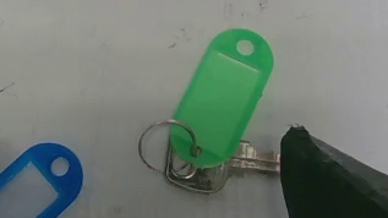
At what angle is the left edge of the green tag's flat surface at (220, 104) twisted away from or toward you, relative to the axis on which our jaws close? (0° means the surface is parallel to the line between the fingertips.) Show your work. Normal (right, down, forward): [-0.01, -0.28, -0.96]
Line between the fingertips: [0.99, -0.01, 0.12]
Result: Away by 7°
